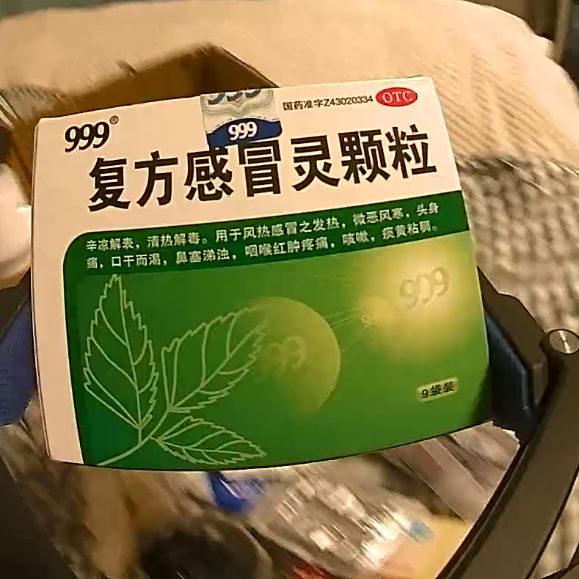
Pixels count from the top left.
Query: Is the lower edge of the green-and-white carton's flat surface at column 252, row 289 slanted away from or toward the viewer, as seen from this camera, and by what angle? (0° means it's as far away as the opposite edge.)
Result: 2° toward
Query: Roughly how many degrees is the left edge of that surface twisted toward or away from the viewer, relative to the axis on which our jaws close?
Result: 2° away
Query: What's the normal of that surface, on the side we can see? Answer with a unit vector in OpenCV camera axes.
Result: x=0.04, y=-0.04, z=-1.00
